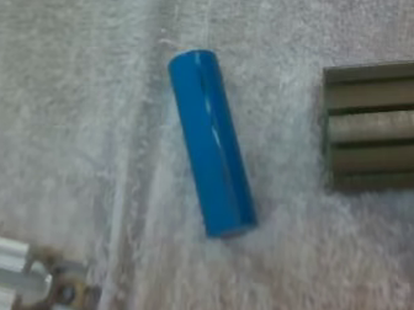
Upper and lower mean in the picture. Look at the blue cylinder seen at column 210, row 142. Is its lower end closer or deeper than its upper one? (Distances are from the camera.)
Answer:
Closer
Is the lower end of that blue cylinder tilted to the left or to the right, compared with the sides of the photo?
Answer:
Right
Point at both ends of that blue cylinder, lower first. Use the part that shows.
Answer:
column 234, row 234 and column 186, row 52
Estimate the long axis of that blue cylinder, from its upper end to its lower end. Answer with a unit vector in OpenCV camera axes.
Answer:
[0.24, 0.92, -0.29]
